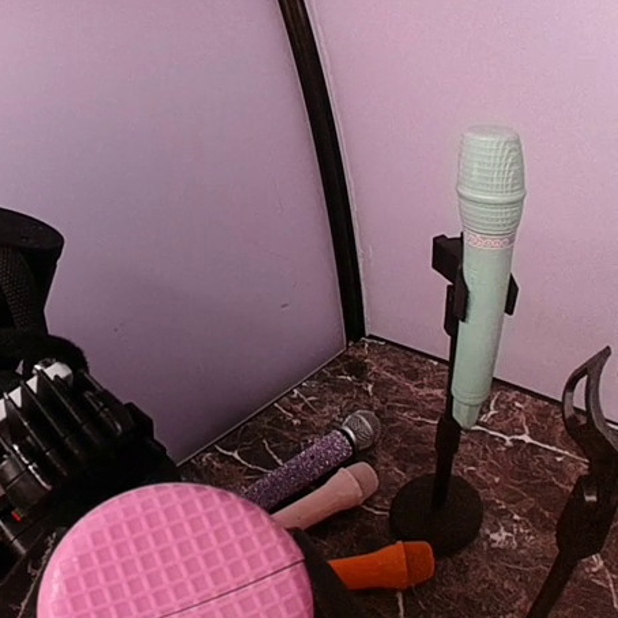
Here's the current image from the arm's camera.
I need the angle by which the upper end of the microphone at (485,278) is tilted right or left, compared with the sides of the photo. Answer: Right by 5°
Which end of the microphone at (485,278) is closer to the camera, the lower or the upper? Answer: Upper
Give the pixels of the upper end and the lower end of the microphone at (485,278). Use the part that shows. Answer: (488,126) and (463,428)
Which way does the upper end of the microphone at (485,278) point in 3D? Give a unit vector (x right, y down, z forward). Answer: x=-0.11, y=-0.83, z=-0.55
